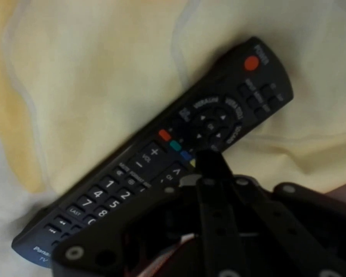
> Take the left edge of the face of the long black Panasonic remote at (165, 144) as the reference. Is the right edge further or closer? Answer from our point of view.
further
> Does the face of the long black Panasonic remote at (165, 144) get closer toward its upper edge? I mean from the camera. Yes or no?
yes
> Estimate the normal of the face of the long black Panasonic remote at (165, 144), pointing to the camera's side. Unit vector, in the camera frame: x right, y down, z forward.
x=0.20, y=0.47, z=-0.86
